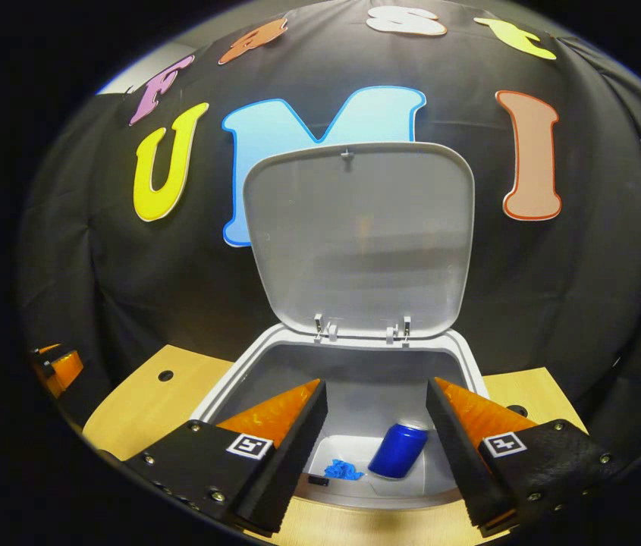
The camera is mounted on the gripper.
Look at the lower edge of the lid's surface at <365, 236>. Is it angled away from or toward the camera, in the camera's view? Away from the camera.
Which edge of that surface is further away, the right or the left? The left edge.
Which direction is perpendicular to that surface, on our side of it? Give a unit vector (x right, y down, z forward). x=-0.31, y=0.46, z=-0.83
